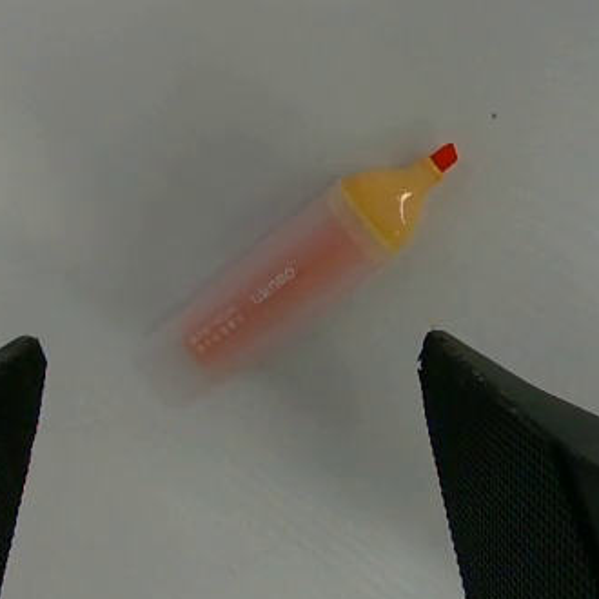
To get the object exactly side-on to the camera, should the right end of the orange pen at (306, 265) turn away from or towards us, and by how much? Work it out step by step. Ends: right (455, 147); left (161, 379)
Axis, left to right (right, down, forward): x=0.74, y=-0.57, z=-0.36
Result: turn it 21 deg away from us
